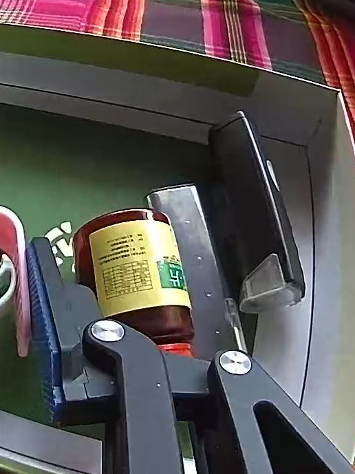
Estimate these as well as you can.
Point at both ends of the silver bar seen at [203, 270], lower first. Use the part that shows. [223, 359] and [176, 183]
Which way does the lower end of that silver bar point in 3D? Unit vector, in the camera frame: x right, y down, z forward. (0.27, 0.88, -0.39)
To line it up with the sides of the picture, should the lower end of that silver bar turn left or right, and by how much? Turn it left by 15°.
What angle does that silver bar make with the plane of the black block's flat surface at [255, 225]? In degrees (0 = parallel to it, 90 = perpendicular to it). 4°.
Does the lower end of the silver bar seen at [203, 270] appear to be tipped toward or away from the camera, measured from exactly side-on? Toward.
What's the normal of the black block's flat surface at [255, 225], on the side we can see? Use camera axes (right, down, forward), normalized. (-0.59, -0.23, -0.77)
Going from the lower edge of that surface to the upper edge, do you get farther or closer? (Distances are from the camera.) Farther.
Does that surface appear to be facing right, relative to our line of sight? Nope.
